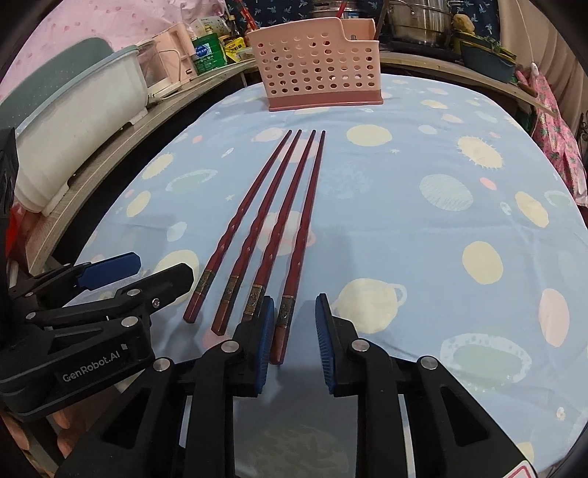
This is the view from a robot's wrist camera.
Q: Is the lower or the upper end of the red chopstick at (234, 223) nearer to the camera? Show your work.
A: Ends: lower (187, 322); upper (291, 130)
Axis, upper to lower (right, down, forward): x=-0.28, y=0.80, z=-0.54
Result: Lower.
